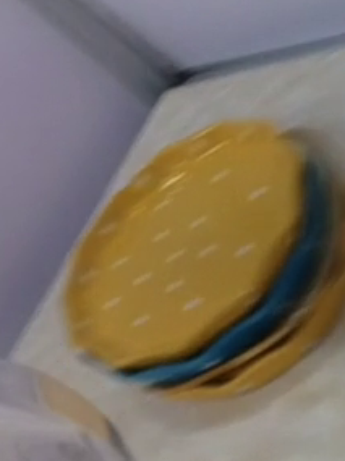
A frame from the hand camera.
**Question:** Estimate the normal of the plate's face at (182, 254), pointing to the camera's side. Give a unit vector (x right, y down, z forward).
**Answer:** [-0.63, -0.58, -0.52]

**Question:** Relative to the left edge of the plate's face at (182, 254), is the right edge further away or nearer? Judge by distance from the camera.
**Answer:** Nearer.

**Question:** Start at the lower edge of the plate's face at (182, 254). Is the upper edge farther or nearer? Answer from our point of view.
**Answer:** Farther.

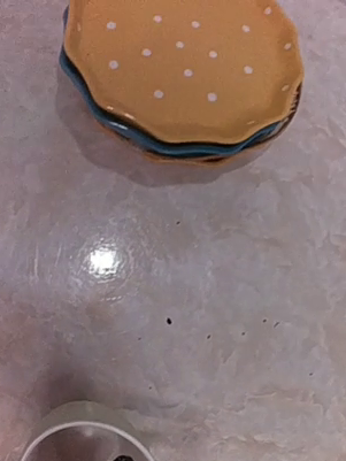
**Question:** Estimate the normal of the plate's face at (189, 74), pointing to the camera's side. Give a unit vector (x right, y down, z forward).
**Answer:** [0.26, -0.23, -0.94]

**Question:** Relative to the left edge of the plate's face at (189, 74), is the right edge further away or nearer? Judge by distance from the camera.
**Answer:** Further away.

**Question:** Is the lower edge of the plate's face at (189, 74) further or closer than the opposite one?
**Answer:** Closer.

